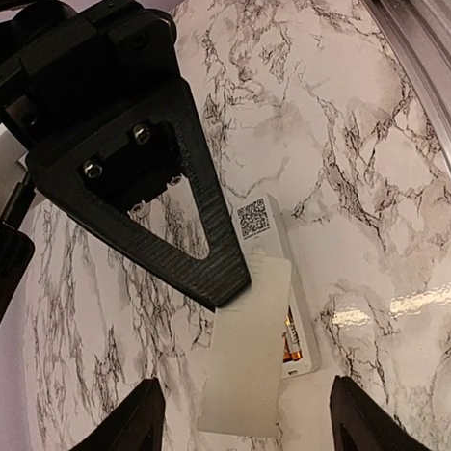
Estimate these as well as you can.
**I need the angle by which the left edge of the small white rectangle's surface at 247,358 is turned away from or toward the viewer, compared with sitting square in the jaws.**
0 deg.

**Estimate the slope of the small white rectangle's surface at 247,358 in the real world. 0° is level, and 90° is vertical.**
32 deg.

